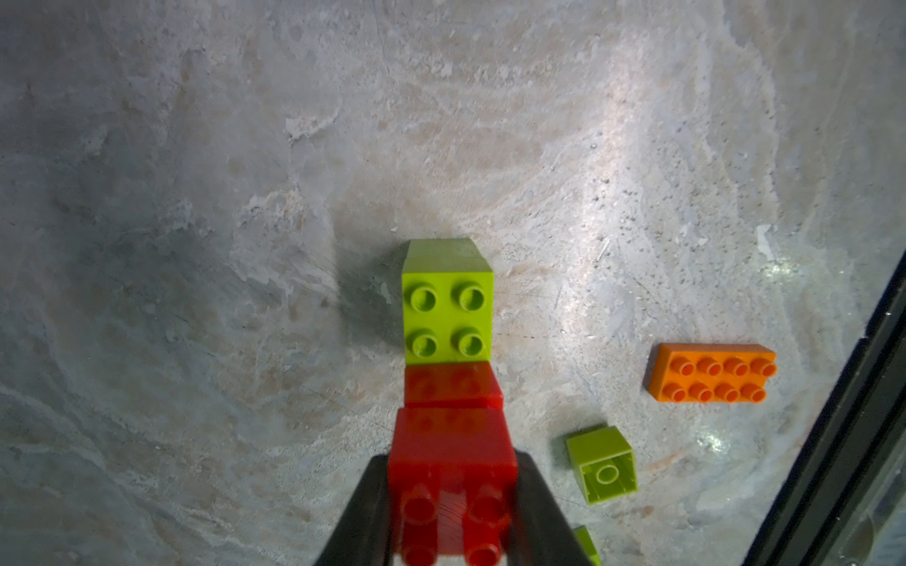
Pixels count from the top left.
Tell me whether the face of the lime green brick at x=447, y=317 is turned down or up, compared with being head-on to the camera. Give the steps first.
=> Normal (right, down, forward): x=0.06, y=0.18, z=-0.98
Result: down
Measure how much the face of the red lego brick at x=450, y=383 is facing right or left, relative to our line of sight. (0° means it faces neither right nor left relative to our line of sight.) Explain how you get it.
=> Normal (right, down, forward): x=-0.01, y=-0.94, z=-0.33
Result: left by 1 deg
